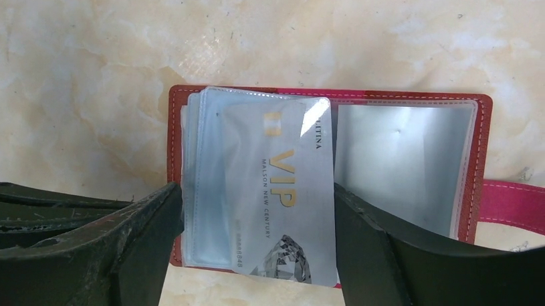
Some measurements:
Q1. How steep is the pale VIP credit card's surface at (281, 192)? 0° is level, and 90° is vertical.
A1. 6°

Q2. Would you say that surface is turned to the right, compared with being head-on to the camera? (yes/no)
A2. No

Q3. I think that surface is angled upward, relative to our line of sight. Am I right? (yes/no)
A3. No

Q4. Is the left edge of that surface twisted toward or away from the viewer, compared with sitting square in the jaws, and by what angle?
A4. 14° away

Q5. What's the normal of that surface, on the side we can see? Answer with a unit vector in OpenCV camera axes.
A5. (-0.20, 0.09, -0.98)

